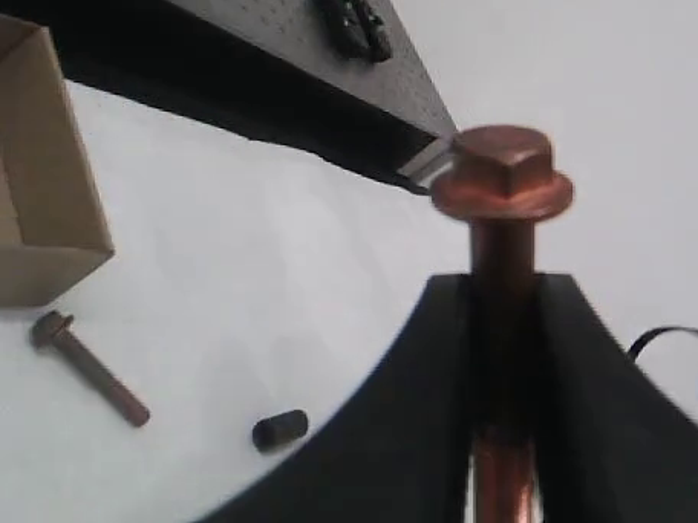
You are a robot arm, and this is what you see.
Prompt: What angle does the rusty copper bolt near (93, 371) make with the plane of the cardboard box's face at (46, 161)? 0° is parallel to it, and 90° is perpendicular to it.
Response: 39 deg

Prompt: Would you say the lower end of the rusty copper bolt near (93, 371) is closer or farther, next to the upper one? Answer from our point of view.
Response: farther

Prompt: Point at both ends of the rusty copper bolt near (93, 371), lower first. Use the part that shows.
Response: (144, 423) and (41, 317)

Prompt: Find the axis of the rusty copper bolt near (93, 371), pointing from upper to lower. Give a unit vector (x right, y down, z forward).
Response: [0.58, 0.74, 0.34]

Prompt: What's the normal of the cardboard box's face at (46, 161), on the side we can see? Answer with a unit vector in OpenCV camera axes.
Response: [-0.50, -0.06, -0.86]

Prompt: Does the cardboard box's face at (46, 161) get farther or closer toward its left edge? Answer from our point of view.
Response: farther

